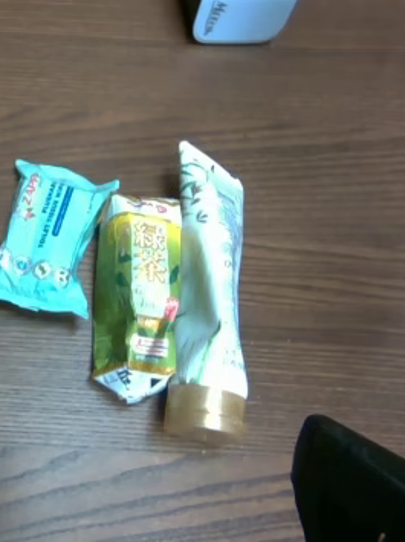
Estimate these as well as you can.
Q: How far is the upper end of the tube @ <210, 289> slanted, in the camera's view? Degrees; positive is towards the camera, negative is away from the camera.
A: -25
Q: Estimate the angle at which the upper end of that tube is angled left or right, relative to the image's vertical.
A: 1 deg right
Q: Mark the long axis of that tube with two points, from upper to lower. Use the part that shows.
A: <211, 139> and <207, 443>
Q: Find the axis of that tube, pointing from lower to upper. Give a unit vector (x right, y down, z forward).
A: x=0.02, y=-0.91, z=0.42
